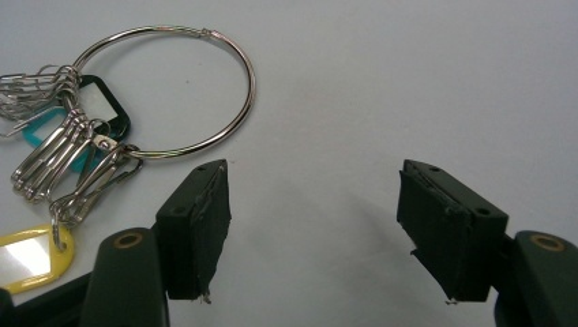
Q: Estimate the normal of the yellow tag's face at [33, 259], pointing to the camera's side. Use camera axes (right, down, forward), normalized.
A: (0.03, -0.36, -0.93)
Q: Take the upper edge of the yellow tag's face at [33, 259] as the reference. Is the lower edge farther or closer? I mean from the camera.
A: closer
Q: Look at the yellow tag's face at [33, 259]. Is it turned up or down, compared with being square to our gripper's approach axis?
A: up
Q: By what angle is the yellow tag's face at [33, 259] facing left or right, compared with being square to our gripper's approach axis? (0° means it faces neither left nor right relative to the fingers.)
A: right by 2°
